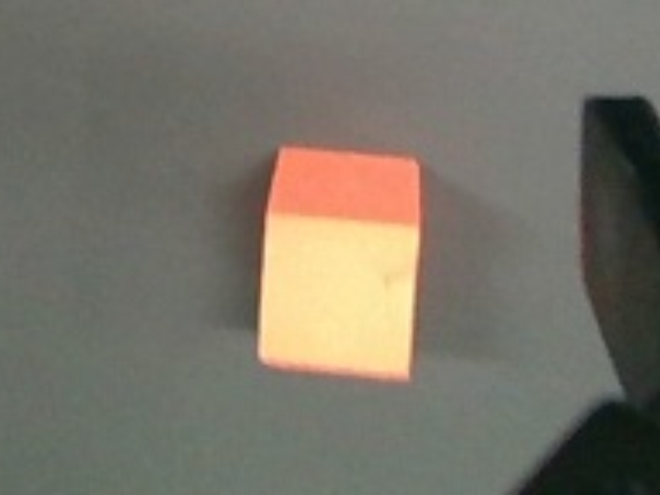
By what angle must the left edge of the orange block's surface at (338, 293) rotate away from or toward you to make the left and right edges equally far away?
Turn it toward me by 3°.
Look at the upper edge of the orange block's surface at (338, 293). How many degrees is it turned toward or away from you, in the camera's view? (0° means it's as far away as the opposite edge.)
Toward me by 28°.
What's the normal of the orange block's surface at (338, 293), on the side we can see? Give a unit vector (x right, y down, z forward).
[-0.06, 0.45, -0.89]
